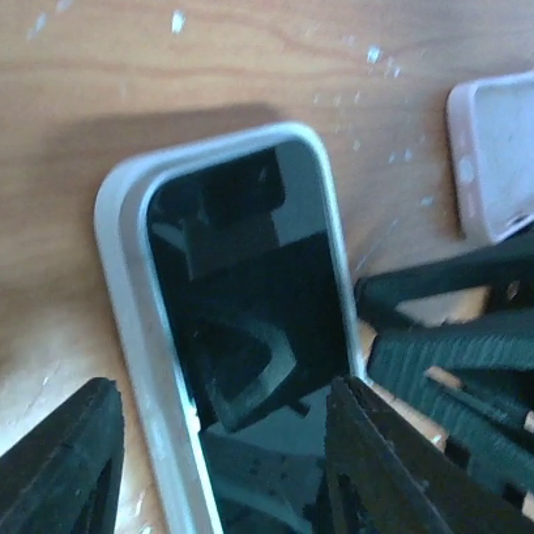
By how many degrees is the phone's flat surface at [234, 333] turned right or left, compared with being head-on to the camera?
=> right by 43°
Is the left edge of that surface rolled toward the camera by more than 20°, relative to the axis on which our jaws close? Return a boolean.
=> true
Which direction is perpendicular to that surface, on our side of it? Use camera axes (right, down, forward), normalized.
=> (0.72, 0.05, -0.69)
